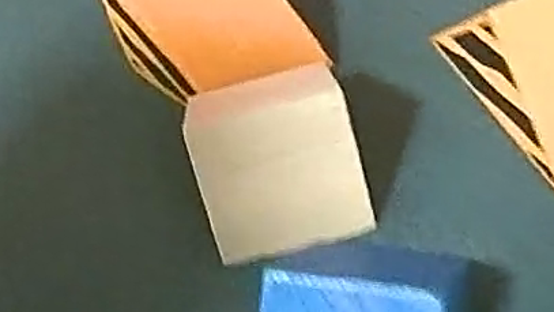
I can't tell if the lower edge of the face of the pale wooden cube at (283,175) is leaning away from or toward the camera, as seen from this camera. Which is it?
Away
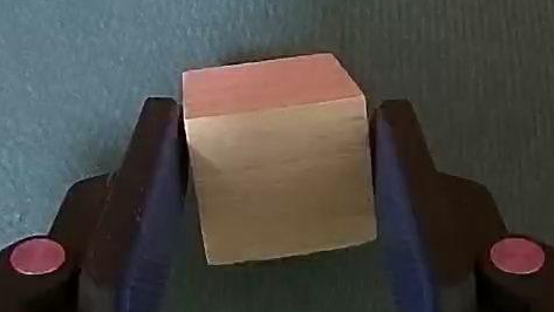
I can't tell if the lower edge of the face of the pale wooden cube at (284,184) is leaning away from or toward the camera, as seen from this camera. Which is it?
Away
